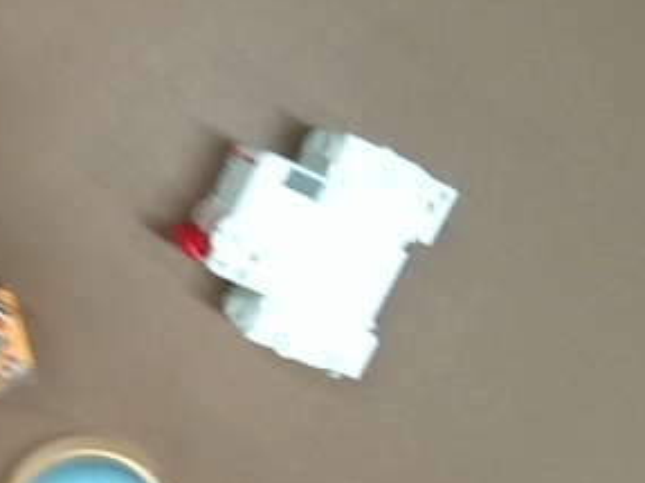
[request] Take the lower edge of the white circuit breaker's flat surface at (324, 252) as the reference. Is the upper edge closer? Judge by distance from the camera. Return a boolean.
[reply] true
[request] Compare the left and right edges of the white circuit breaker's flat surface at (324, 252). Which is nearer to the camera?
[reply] the left edge
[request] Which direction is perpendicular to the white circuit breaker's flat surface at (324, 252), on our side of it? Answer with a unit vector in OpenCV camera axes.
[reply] x=0.33, y=0.19, z=-0.93
